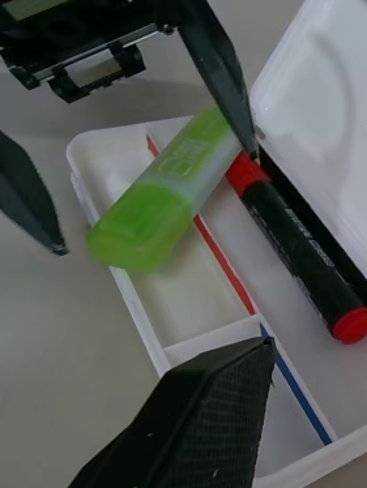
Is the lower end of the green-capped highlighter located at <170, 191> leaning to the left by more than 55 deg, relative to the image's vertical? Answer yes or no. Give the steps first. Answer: Ends: lower <113, 269>; upper <227, 115>
Result: no
